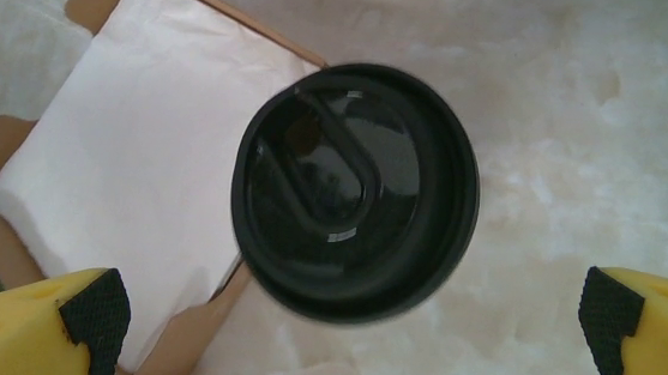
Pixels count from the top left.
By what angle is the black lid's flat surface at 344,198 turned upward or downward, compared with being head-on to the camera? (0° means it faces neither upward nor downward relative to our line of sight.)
up by 5 degrees
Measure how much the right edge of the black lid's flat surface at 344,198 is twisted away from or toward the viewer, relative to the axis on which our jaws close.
toward by 24 degrees
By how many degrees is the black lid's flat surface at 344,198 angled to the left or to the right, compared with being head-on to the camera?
left by 25 degrees
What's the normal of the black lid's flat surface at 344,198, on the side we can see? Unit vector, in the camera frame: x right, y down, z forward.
x=-0.45, y=-0.10, z=-0.89
